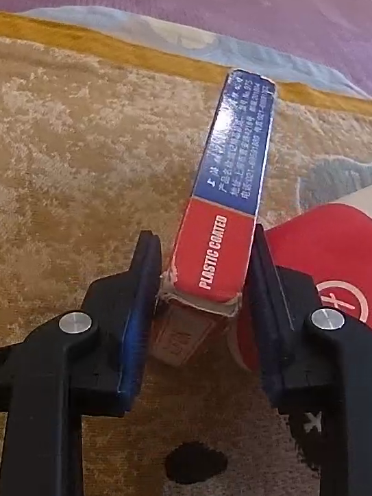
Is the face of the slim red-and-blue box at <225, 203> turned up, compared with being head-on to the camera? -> yep
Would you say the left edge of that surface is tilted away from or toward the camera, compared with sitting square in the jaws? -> toward
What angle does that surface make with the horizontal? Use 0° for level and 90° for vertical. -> 16 degrees
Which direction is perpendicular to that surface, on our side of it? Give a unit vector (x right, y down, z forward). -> (0.13, -0.49, -0.86)
